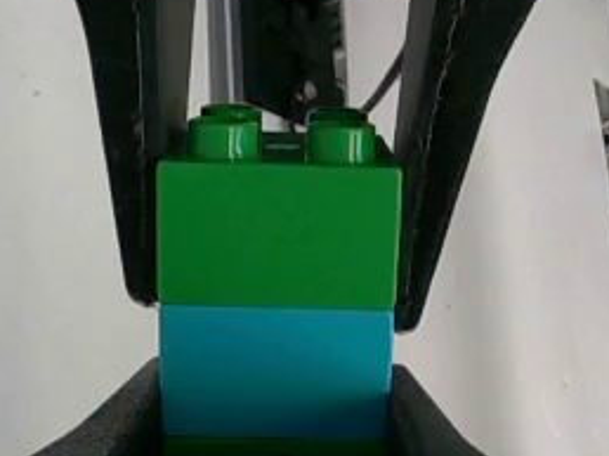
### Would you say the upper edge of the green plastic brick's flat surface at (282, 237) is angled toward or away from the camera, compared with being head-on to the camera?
Toward

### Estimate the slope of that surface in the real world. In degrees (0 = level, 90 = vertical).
57°

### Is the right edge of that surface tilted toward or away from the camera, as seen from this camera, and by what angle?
Toward by 1°

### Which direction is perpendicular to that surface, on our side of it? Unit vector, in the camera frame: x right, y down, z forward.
(0.00, 0.25, -0.97)

